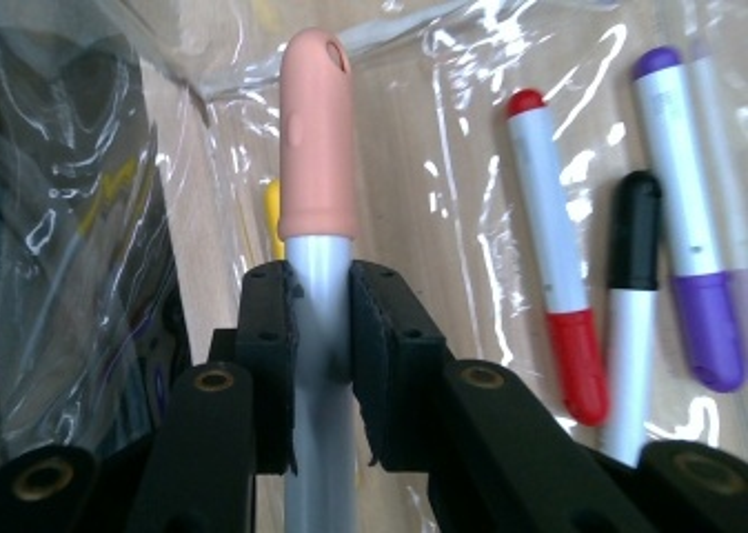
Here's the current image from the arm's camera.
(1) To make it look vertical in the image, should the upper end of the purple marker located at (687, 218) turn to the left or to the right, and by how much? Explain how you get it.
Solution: Ends: upper (652, 50); lower (725, 391)
Result: turn it right by 12°
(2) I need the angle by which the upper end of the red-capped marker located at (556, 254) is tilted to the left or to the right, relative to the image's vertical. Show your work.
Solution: Ends: upper (521, 91); lower (592, 425)
Result: left by 12°
